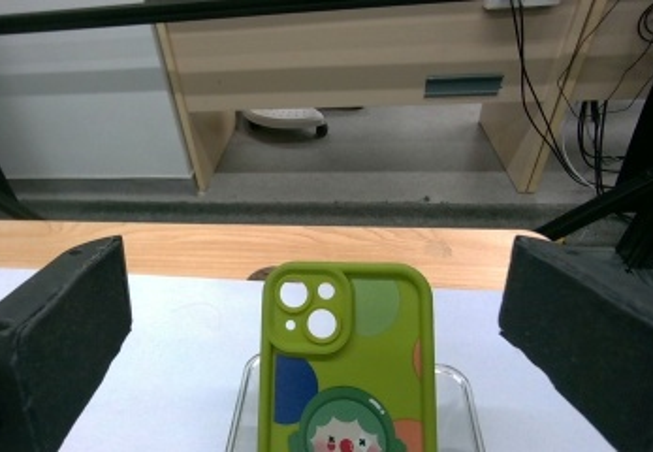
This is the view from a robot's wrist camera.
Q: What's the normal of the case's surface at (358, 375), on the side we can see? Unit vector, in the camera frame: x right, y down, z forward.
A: x=-0.04, y=-0.16, z=-0.99
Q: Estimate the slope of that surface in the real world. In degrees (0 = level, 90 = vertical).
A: 48°
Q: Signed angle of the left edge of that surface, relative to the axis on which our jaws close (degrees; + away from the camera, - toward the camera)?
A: 9
